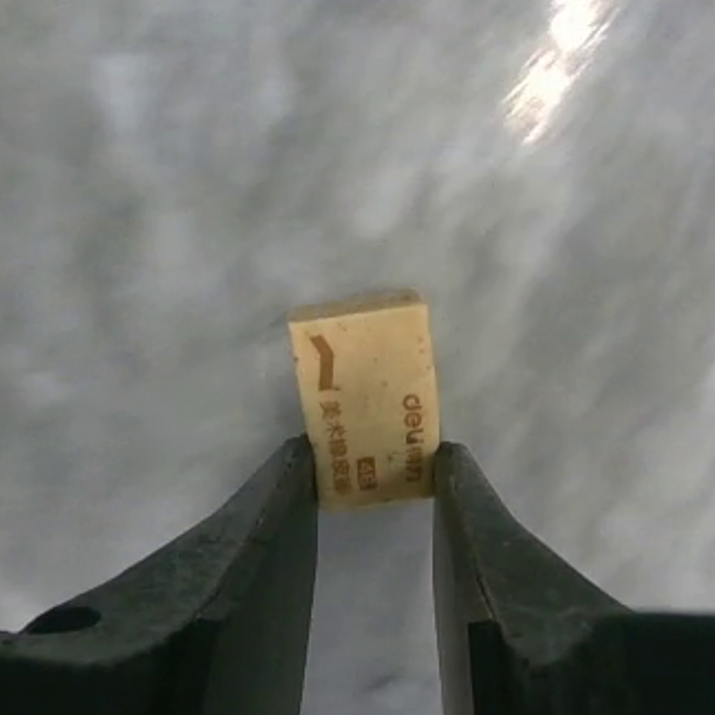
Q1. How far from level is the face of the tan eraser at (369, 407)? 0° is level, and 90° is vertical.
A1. 4 degrees

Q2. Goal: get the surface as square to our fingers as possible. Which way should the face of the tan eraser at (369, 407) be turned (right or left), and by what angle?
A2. turn it left by 7 degrees

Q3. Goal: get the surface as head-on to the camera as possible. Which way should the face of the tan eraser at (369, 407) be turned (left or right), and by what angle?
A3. turn it left by 2 degrees

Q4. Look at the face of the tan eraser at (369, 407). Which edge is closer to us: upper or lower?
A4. the upper edge

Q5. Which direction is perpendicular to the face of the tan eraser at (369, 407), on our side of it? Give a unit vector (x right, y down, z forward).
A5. [0.03, 0.23, -0.97]

